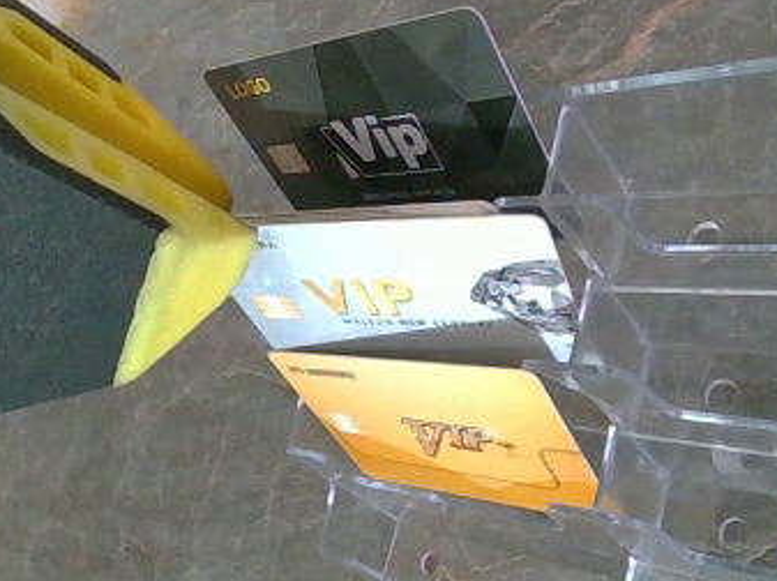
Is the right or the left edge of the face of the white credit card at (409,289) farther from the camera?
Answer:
The left edge.
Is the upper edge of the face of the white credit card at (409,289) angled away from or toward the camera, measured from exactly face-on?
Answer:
Toward the camera.
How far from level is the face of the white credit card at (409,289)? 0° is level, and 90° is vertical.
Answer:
66°.
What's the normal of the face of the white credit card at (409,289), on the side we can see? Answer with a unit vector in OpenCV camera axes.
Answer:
[-0.42, 0.67, -0.61]
